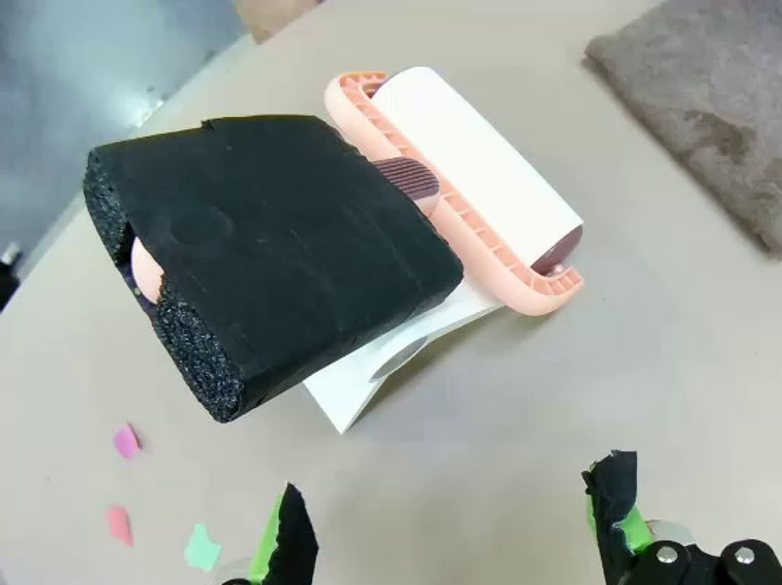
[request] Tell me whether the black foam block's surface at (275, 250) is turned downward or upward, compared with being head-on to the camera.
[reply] up
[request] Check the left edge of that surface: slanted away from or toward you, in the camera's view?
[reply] toward
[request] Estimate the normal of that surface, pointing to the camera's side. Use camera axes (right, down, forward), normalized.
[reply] (0.45, -0.56, -0.69)
